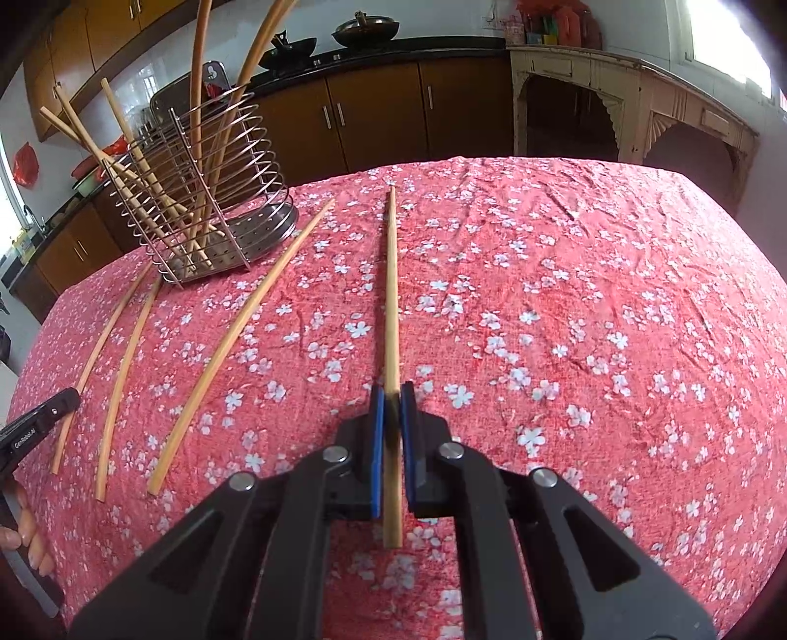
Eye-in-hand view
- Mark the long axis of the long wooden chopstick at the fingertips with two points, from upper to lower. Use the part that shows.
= (x=391, y=185) and (x=392, y=548)
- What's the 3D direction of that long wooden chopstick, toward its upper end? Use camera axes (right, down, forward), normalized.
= (-0.01, -0.76, 0.65)
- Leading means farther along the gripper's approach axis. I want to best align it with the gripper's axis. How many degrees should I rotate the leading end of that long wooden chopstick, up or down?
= turn it down by 35°
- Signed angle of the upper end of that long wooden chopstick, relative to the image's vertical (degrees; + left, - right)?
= 0
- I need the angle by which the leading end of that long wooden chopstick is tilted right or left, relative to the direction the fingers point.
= 0°
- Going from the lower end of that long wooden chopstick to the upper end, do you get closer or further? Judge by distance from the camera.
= further
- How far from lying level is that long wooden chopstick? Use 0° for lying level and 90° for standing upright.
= 0°
